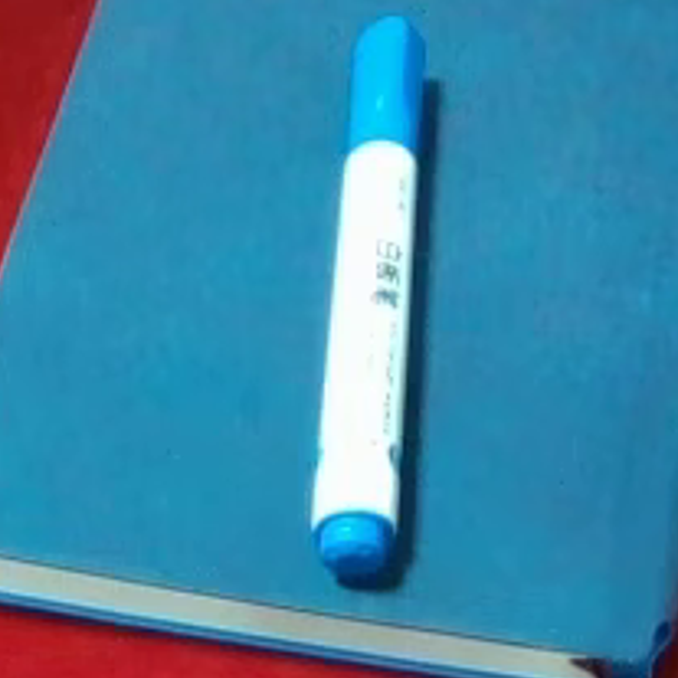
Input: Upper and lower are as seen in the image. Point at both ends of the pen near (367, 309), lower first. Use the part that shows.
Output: (347, 581) and (389, 17)
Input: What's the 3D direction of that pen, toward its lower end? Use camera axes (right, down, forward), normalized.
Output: (-0.05, 0.75, -0.66)
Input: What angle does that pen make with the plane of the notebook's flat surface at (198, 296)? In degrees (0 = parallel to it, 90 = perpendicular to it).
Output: 0°.
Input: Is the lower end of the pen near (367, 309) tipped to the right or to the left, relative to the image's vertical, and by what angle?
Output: 4° left.
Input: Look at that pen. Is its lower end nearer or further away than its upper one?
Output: Nearer.
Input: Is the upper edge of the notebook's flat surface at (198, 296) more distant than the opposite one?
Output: Yes.
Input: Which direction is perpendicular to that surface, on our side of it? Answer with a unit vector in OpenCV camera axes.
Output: (0.02, -0.66, -0.75)
